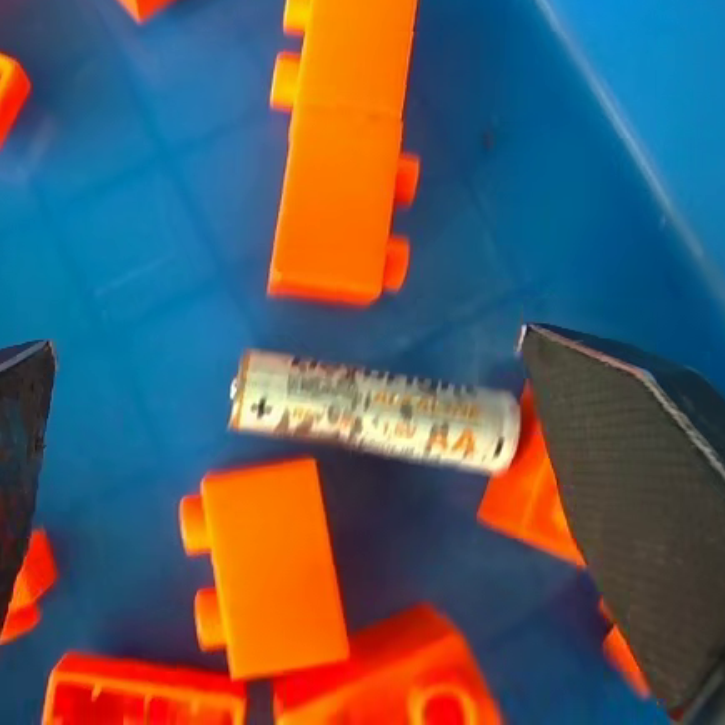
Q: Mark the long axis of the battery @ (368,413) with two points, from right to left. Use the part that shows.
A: (519,442) and (231,386)
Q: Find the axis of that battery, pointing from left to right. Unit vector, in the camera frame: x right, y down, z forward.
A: (0.97, 0.19, 0.16)
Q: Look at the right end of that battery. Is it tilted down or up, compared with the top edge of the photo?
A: Down.
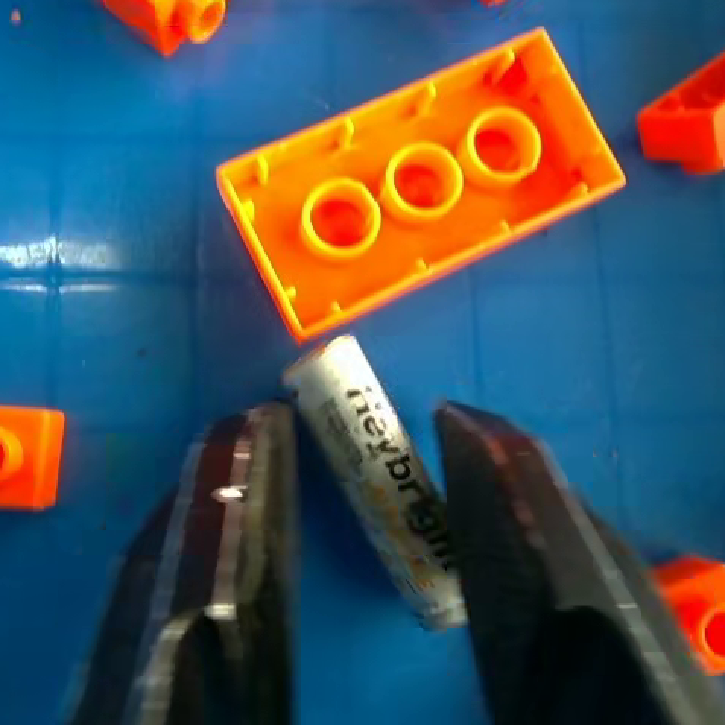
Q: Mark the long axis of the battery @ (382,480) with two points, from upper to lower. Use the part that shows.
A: (319,347) and (452,628)
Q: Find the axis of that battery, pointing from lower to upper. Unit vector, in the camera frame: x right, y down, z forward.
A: (-0.42, -0.90, -0.05)
